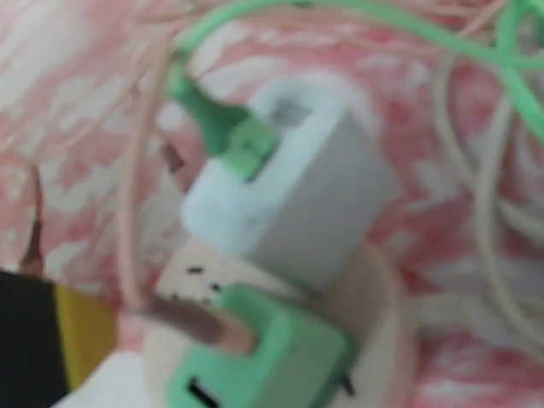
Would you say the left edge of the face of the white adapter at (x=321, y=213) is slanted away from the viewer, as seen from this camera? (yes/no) no
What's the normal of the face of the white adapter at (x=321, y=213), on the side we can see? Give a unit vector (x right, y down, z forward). x=0.66, y=0.42, z=-0.61
